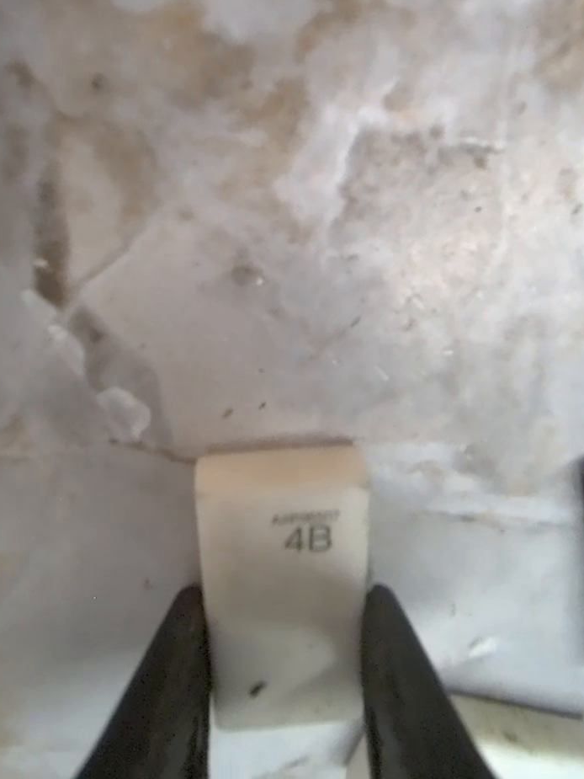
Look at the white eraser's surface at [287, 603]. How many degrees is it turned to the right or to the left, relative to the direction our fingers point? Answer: 6° right
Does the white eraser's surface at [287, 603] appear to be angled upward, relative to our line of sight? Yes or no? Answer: no
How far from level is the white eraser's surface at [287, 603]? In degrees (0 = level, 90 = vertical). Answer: 4°
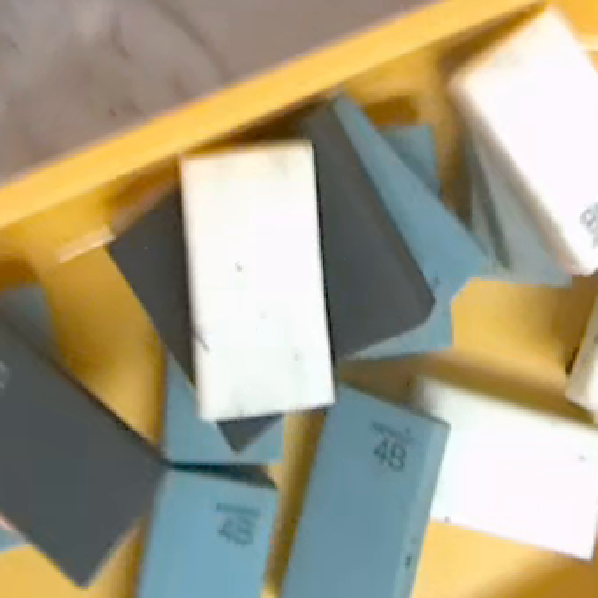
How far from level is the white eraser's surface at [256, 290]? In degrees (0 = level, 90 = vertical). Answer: 4°
